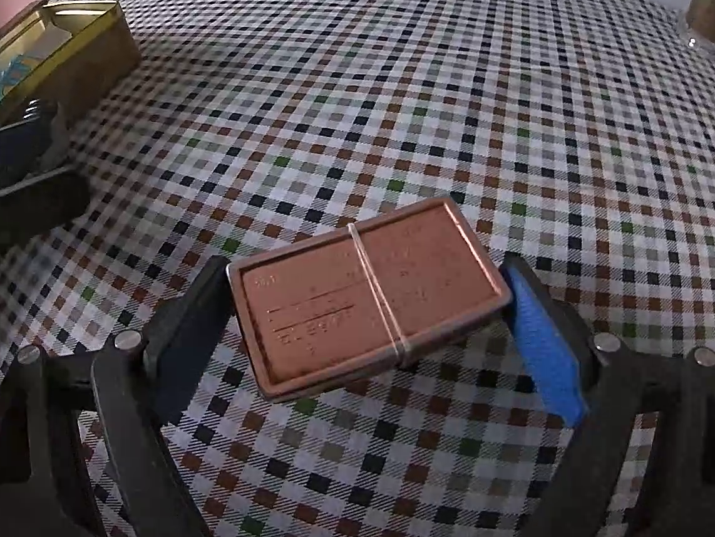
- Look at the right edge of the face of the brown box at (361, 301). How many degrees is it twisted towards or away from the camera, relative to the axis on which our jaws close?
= 1° towards
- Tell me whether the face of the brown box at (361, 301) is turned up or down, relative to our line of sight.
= up
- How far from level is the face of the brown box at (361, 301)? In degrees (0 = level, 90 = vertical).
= 2°
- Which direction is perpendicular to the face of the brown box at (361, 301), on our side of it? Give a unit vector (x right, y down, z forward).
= x=-0.03, y=-0.42, z=-0.91
